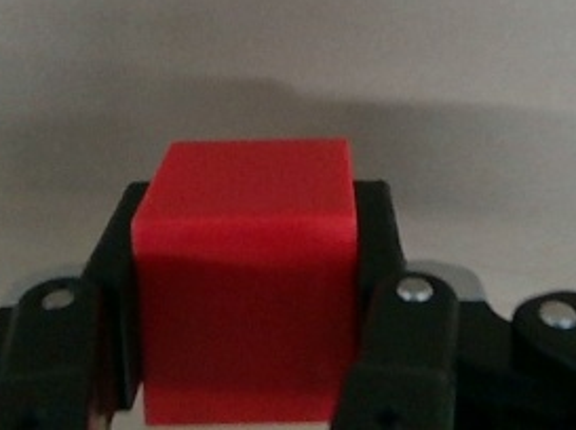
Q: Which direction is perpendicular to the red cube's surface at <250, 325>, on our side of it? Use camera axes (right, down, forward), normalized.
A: x=-0.01, y=0.44, z=-0.90
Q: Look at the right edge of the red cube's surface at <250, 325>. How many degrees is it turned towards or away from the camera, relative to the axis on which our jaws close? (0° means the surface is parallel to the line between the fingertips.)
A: 1° away from the camera.
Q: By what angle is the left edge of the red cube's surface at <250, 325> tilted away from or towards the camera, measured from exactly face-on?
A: 3° away from the camera.
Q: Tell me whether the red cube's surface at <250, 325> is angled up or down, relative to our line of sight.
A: Down.
